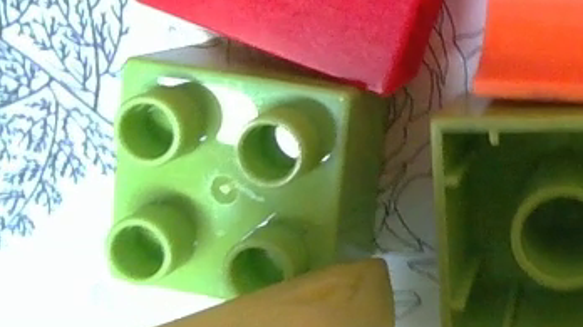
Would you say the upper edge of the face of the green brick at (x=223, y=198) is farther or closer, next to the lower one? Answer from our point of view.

closer

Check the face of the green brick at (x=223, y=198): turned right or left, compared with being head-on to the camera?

left

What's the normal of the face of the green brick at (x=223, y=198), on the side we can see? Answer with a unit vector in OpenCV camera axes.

[-0.42, 0.27, -0.87]

